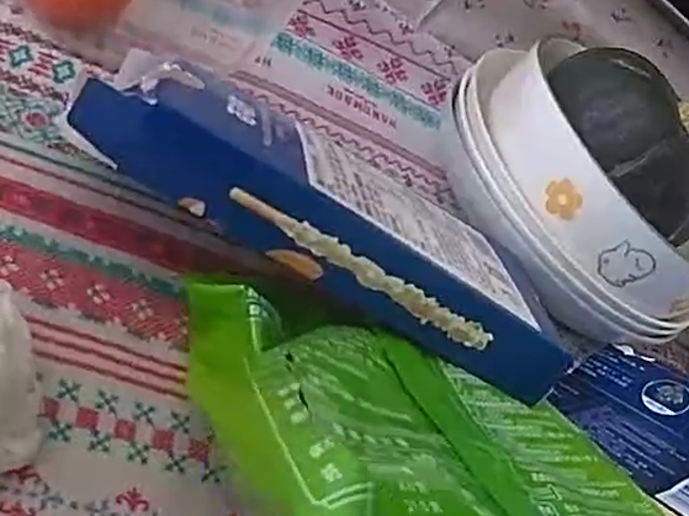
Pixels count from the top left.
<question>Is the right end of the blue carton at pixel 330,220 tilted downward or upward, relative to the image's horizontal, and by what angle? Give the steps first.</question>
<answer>Ends: right 573,362; left 82,89
Result: downward by 29°</answer>
